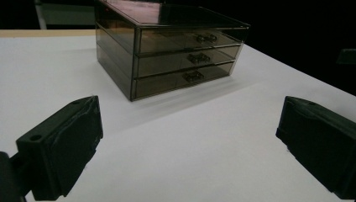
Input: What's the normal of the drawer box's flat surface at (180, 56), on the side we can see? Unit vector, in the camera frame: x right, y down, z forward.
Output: [0.62, 0.56, -0.55]
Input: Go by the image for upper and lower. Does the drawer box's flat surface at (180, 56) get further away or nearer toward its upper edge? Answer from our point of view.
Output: Nearer.
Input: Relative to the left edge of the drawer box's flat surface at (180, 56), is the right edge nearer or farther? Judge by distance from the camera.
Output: Farther.
